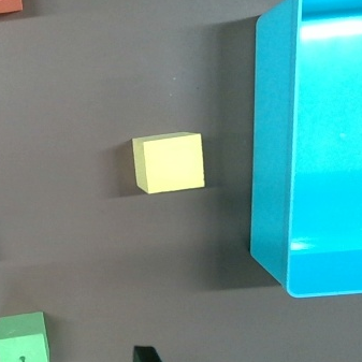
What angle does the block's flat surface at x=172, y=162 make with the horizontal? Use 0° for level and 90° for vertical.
2°.
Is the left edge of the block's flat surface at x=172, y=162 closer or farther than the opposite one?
Closer.
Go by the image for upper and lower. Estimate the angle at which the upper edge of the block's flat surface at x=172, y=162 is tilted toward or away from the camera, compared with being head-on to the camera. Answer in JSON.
{"direction": "toward", "degrees": 5}
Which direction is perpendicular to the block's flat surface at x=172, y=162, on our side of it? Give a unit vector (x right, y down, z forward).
[0.29, 0.13, -0.95]
